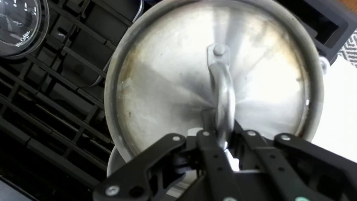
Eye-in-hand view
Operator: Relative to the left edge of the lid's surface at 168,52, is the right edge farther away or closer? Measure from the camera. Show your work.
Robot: Normal (right, down, forward): [-0.16, 0.10, -0.98]
Result: Closer.
